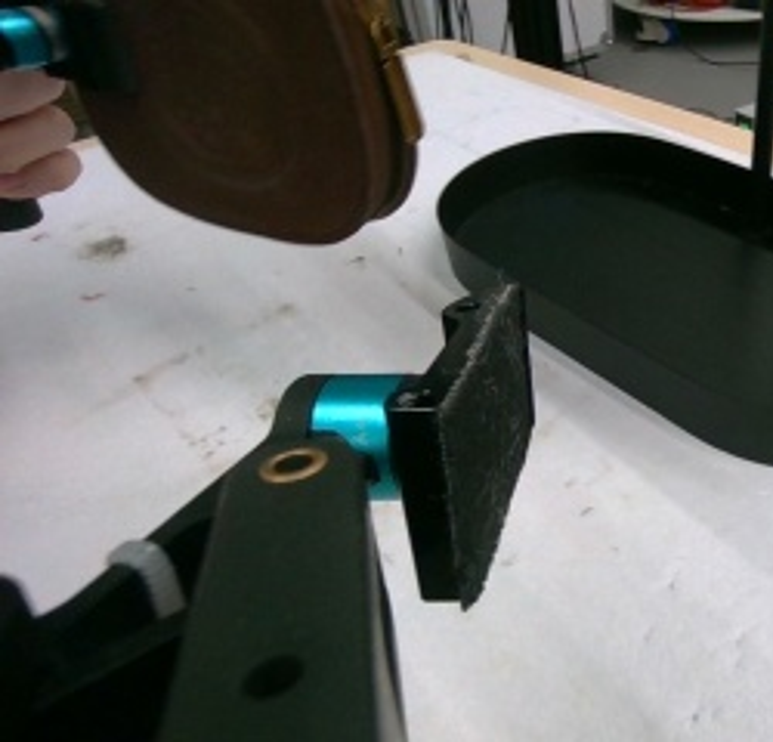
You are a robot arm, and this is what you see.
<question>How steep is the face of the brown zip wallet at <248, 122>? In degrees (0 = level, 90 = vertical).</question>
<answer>84 degrees.</answer>
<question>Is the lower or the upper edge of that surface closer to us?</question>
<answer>Upper.</answer>
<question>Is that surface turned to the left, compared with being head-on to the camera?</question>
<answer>Yep.</answer>
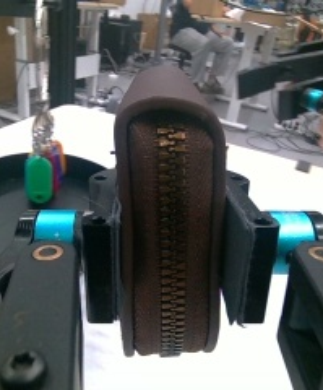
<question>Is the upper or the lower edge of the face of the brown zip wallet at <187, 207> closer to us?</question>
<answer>Upper.</answer>
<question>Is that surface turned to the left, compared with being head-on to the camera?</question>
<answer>Nope.</answer>
